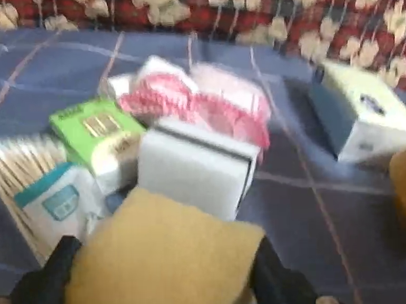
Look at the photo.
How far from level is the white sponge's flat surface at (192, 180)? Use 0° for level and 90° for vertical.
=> 84°
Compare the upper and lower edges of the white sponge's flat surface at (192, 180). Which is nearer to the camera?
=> the upper edge
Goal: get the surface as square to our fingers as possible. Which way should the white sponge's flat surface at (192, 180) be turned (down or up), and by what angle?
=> turn it up by 16°
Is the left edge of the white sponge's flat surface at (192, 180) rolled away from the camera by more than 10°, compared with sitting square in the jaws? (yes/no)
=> yes
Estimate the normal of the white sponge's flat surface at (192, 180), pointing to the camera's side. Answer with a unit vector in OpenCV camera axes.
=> (-0.21, 0.47, -0.86)
